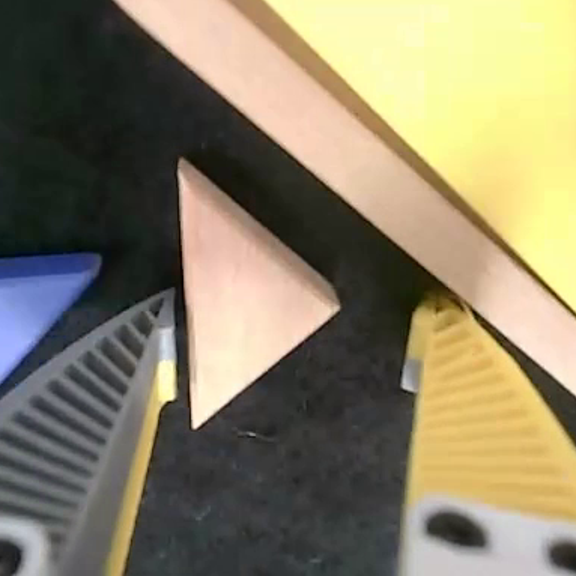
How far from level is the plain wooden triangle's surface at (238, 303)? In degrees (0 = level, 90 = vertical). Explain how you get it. Normal (right, down, forward): [0.08, 0.53, -0.85]
Up: [0.11, 0.54, -0.83]
Result: 2°
